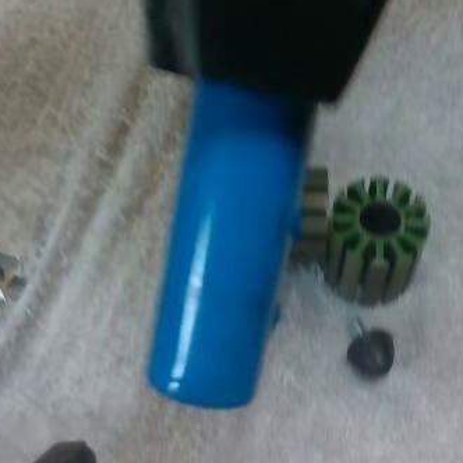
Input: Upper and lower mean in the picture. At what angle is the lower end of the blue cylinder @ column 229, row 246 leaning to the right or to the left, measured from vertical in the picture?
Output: 9 degrees left
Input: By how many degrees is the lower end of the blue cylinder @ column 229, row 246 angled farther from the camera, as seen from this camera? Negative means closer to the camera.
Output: 19
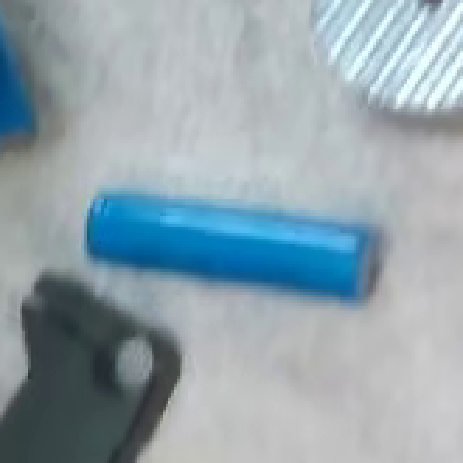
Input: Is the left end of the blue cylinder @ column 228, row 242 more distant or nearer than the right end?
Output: more distant
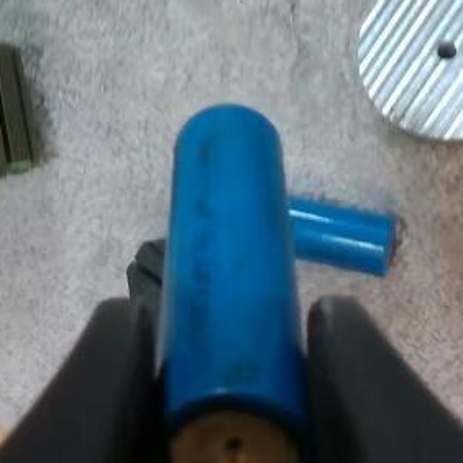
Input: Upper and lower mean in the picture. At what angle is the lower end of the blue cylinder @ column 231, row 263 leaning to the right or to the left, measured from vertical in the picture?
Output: 0 degrees
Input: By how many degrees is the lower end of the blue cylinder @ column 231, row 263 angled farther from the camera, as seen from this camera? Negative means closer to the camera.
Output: -57
